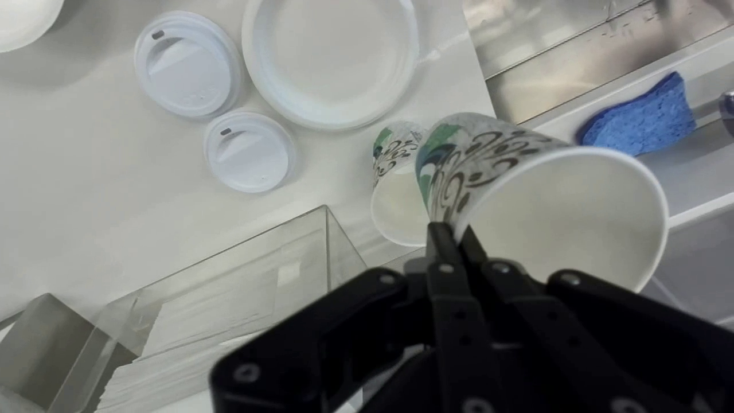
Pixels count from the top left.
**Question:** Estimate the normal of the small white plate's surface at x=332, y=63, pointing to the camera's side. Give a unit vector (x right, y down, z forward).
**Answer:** [0.08, 0.51, -0.86]

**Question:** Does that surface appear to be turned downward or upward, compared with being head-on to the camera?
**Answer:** Down.

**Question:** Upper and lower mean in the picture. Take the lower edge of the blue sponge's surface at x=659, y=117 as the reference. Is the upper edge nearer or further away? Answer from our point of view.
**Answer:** Nearer.

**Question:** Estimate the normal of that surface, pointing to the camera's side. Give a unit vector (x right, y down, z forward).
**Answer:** [0.03, 0.51, -0.86]

